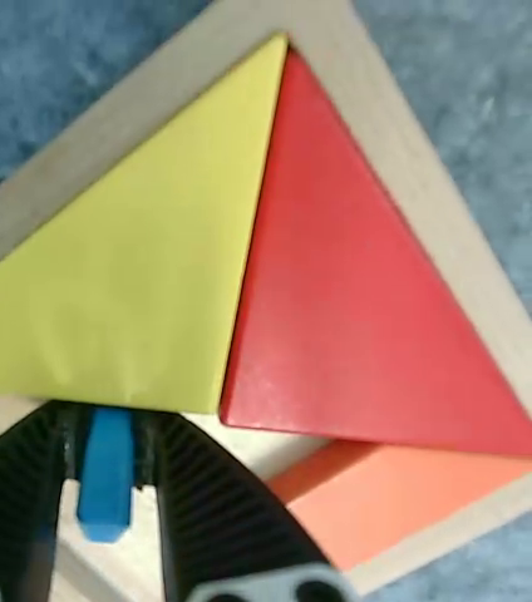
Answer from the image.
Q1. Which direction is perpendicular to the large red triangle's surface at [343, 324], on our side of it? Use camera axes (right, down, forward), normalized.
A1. (0.17, 0.33, -0.93)

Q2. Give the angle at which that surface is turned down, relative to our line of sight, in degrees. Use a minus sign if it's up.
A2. 22

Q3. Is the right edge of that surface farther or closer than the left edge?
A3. Farther

